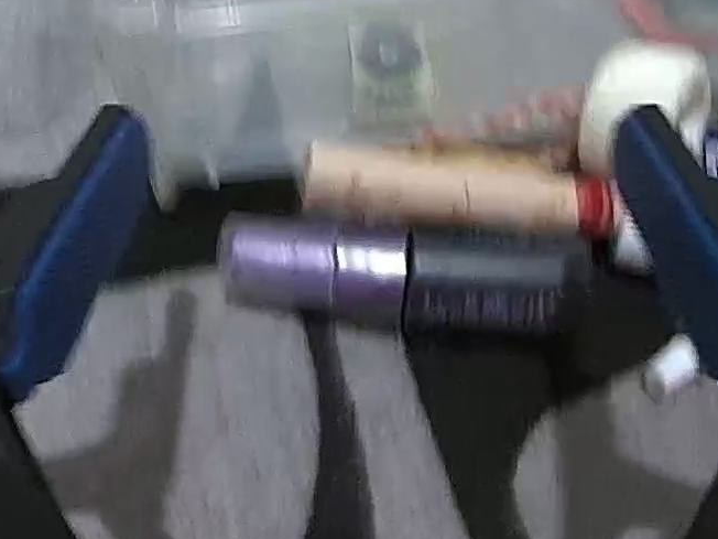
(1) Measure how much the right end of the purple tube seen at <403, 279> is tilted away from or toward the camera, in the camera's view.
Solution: 2 degrees toward the camera
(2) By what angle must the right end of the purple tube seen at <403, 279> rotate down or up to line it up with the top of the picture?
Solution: turn it 6 degrees up
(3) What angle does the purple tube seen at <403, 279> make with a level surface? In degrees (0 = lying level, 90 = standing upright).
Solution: 6 degrees
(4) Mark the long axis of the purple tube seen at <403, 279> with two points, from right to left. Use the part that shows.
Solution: <589, 290> and <218, 252>
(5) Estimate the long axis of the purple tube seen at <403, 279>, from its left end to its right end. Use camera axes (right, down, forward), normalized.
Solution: [0.99, 0.13, -0.09]
